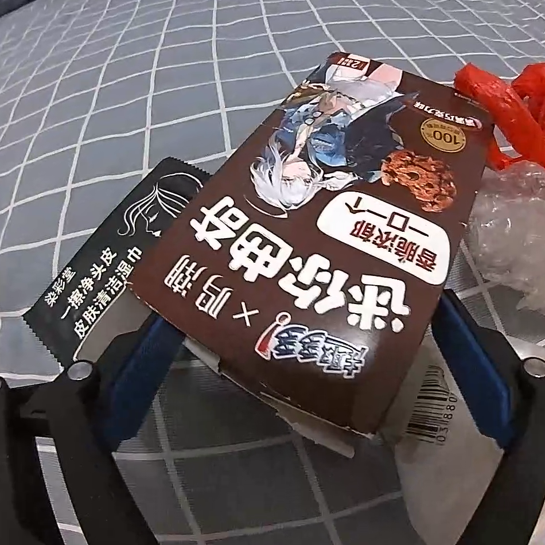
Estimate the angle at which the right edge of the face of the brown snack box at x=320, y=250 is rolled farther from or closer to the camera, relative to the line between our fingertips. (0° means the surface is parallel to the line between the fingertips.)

closer by 1°

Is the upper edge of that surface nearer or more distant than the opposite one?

more distant

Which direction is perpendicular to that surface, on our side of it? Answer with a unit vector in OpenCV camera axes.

[-0.09, -0.38, -0.92]

